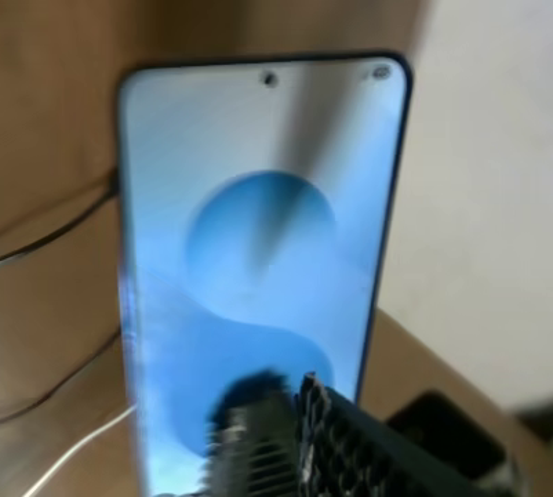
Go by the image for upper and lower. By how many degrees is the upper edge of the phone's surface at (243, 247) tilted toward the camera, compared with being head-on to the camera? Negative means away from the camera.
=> 25
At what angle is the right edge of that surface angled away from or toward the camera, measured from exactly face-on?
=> 20° away.
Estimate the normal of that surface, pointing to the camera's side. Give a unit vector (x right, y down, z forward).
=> (0.37, 0.40, -0.84)
